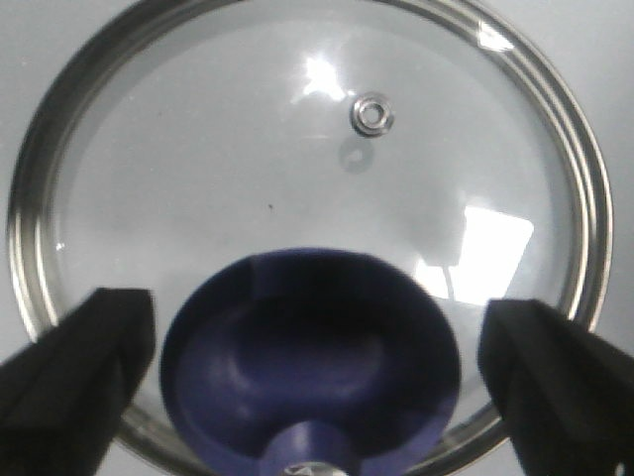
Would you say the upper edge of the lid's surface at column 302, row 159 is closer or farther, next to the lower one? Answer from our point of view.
closer
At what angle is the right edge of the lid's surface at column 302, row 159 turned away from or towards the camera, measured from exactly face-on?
0 degrees
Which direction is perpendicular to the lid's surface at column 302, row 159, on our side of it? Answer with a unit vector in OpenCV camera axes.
(0.02, 0.38, -0.93)
